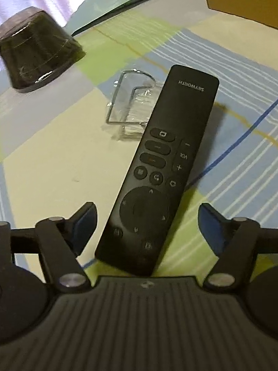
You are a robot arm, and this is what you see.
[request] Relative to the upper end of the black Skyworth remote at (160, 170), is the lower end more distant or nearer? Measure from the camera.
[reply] nearer
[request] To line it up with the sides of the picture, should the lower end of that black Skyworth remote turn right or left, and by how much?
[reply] turn it right by 21 deg
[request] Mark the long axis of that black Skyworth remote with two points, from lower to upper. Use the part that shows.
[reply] (121, 269) and (197, 70)
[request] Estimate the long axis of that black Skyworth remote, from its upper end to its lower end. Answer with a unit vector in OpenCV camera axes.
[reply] x=-0.36, y=0.93, z=-0.09
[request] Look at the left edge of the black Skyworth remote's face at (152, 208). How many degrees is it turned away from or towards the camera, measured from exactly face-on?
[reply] away by 4 deg
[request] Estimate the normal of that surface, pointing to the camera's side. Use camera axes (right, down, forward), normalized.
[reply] x=-0.11, y=-0.16, z=-0.98
